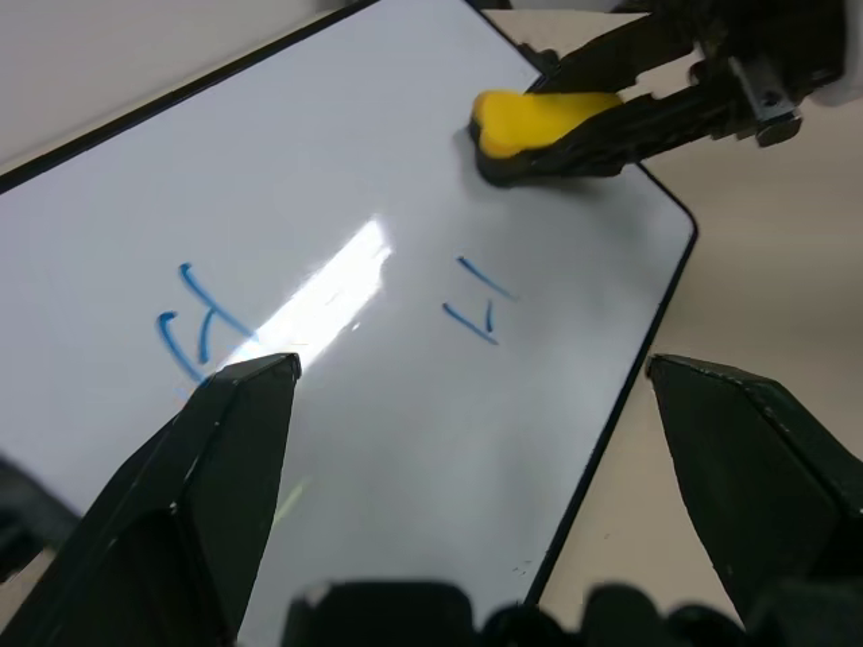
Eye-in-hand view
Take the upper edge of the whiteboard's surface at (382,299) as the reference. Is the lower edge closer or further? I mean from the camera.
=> Closer.
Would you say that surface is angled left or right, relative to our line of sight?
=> Right.
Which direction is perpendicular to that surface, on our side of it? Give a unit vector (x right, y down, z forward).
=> [0.43, -0.39, -0.81]
